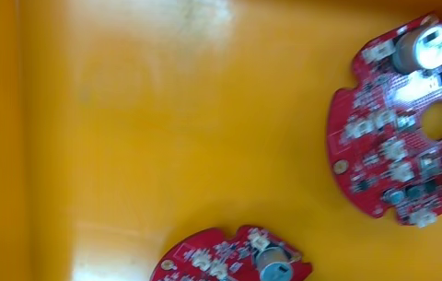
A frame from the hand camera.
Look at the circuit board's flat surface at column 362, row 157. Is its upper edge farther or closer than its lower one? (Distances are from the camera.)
Closer.
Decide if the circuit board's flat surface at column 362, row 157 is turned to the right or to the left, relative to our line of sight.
Right.
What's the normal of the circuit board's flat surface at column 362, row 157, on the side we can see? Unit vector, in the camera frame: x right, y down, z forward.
x=0.08, y=0.12, z=-0.99
